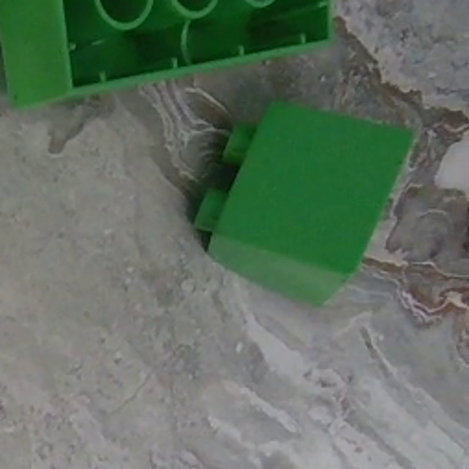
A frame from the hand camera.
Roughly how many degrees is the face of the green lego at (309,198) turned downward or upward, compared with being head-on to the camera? 17 deg upward
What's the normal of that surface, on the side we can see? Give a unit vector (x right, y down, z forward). x=0.06, y=-0.26, z=-0.96
